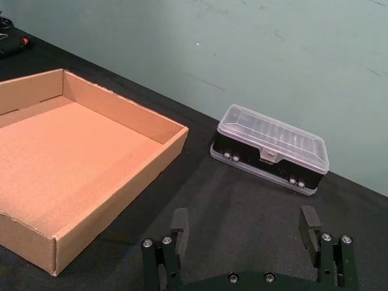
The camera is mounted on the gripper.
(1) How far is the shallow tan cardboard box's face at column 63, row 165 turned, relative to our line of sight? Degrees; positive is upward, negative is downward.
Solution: 49
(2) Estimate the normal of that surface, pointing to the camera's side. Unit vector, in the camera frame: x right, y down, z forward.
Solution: x=0.26, y=-0.80, z=-0.55
